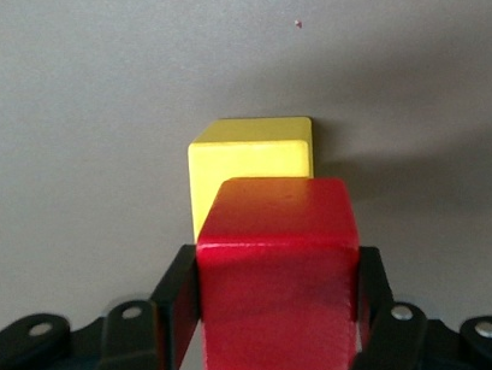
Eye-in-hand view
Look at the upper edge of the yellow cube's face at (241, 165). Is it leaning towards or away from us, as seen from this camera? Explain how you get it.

Normal (right, down, forward): x=-0.21, y=0.25, z=-0.95
Result: Towards us.

